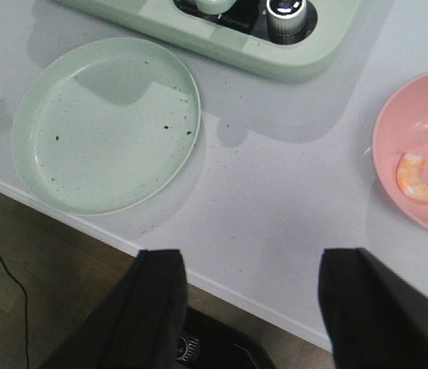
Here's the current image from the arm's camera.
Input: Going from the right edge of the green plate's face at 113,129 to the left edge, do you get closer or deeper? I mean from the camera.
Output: deeper
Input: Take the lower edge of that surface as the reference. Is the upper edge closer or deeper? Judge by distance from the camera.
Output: deeper
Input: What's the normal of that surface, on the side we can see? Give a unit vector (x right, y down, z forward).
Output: [-0.20, -0.29, -0.93]
